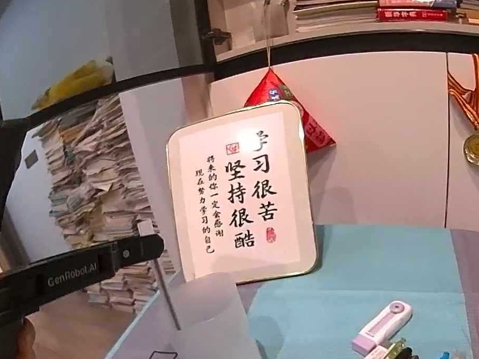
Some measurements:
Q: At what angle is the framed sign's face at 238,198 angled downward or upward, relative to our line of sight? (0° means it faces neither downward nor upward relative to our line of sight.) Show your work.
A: Normal (right, down, forward): (-0.28, -0.16, -0.95)
Result: 6° upward.
